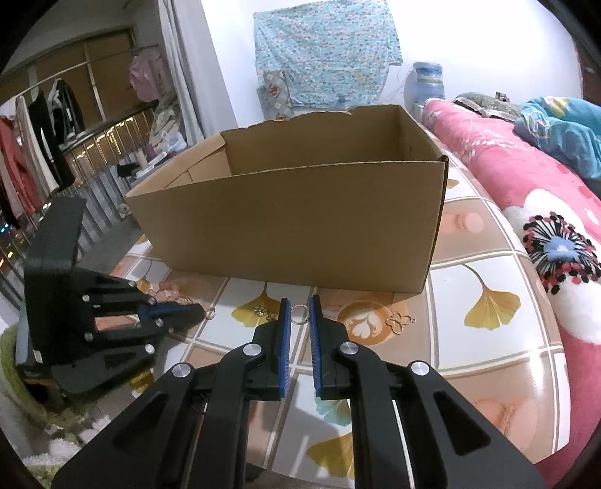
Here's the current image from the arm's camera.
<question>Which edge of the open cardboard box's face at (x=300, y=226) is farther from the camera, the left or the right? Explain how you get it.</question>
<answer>Normal (right, down, forward): (-0.26, 0.70, -0.66)
Result: The left edge.</answer>
